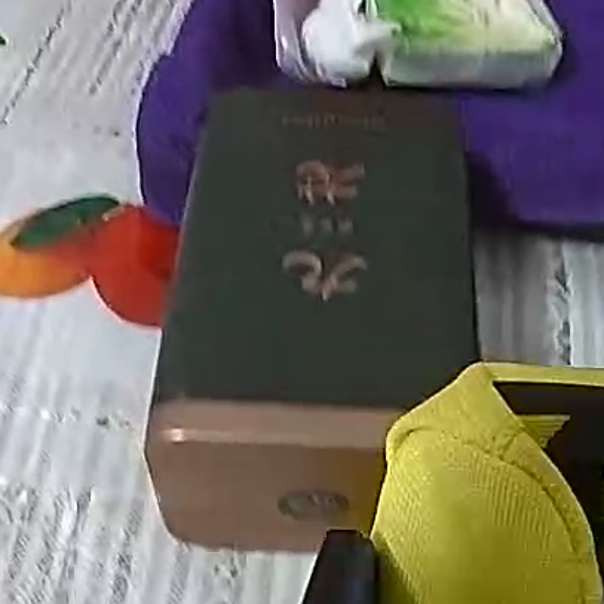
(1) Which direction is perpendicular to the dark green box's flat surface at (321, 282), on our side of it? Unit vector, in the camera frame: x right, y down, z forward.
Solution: (0.02, -0.60, -0.80)
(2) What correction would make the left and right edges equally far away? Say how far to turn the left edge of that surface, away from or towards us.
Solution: turn it 3° away from us
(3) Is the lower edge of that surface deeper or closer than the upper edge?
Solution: closer
